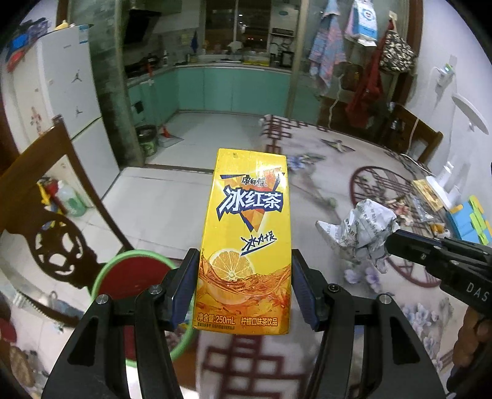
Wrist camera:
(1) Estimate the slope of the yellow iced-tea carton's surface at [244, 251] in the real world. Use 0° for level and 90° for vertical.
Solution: 14 degrees
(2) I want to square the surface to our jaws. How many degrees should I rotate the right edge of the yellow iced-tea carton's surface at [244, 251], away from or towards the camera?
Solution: turn it 3 degrees towards the camera
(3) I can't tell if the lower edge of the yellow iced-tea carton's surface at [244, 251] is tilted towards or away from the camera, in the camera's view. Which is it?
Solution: towards the camera
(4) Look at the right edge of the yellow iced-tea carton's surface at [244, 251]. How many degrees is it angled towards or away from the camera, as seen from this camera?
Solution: 5 degrees away from the camera
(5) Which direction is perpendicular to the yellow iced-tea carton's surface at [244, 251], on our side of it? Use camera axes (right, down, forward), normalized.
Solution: [0.09, -0.48, -0.87]
